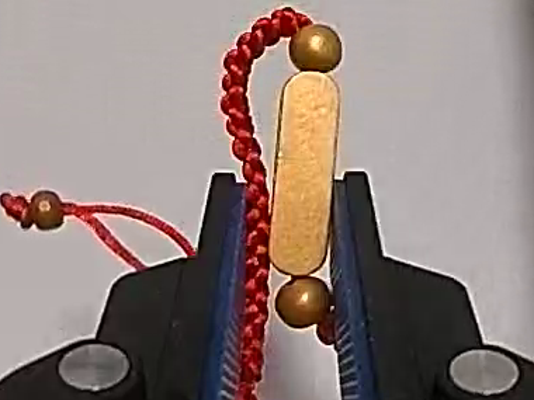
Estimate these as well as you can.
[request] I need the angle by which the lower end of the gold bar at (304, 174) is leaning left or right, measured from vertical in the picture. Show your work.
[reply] Ends: lower (296, 276); upper (312, 71)
Result: 4° left
